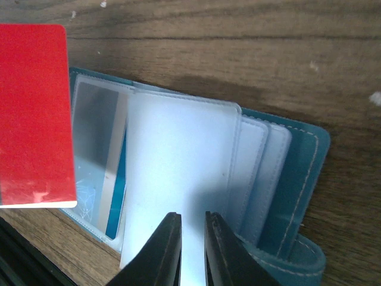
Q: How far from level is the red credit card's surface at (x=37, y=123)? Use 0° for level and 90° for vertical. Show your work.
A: Normal (right, down, forward): [0.17, 0.13, -0.98]
Up: [-0.52, 0.03, -0.85]
Result: 41°
